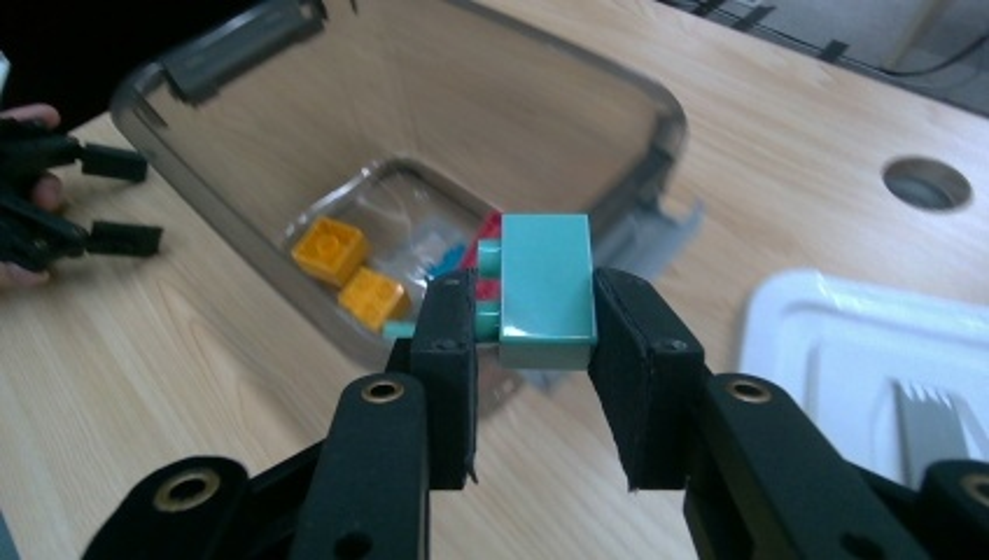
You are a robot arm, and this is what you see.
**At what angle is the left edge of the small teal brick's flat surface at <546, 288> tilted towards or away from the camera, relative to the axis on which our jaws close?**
Away from the camera by 2°.

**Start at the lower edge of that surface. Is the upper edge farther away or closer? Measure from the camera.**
Farther away.

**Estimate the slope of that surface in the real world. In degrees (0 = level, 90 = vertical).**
4°.

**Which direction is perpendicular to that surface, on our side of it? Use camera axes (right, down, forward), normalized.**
[-0.02, -0.55, -0.83]

